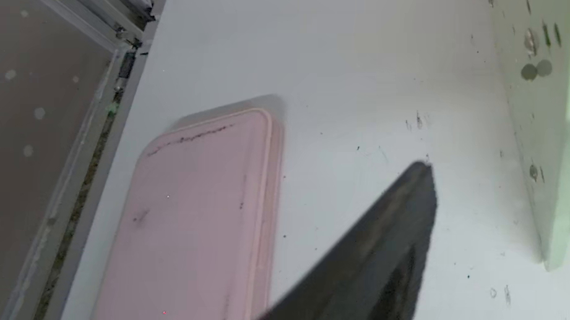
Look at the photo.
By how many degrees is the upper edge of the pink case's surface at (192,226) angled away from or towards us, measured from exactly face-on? away by 19°
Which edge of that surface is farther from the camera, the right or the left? left
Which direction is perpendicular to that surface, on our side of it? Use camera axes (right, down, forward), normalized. (-0.37, -0.36, -0.86)
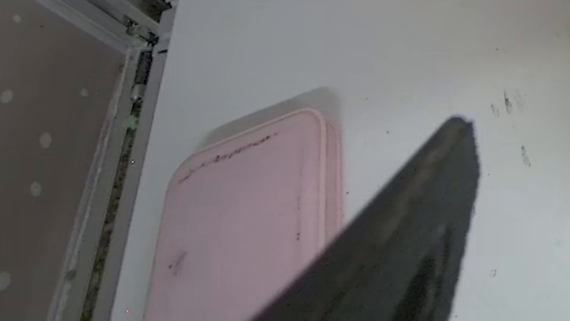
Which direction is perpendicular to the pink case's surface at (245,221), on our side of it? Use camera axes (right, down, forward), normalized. (-0.46, -0.33, -0.83)
